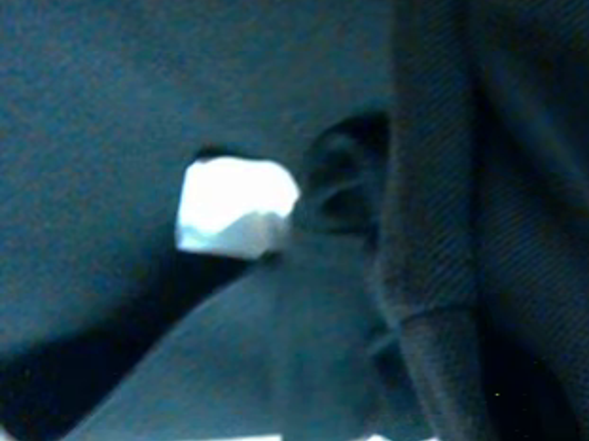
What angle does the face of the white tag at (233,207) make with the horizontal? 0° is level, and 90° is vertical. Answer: 4°
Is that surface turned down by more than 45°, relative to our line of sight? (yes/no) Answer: no
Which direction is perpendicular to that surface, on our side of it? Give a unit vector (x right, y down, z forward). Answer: [-0.10, 0.57, -0.82]
